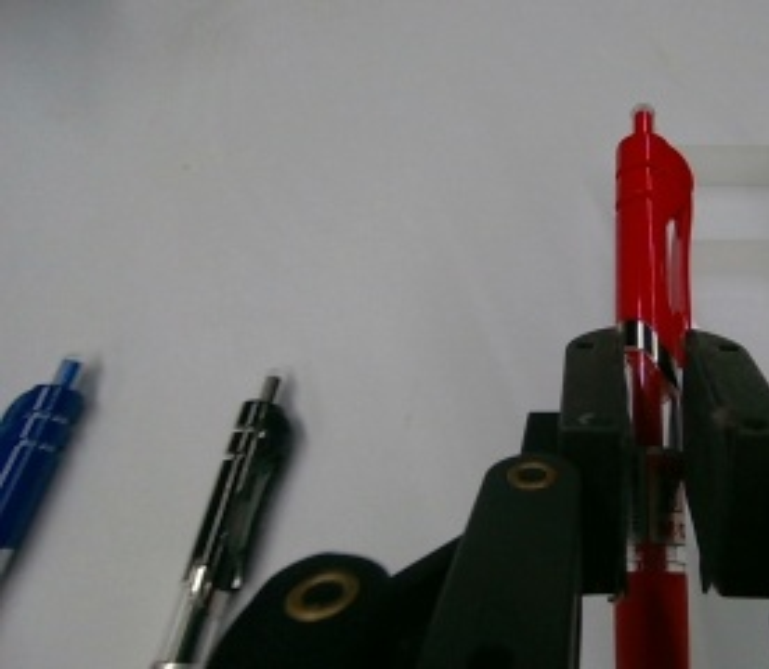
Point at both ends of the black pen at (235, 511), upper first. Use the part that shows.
(281, 378) and (179, 668)
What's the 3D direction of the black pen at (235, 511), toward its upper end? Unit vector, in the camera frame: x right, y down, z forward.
(0.24, -0.89, 0.38)
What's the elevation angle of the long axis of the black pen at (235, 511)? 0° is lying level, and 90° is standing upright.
1 deg.
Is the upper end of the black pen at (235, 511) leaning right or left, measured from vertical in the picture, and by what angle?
20 deg right.
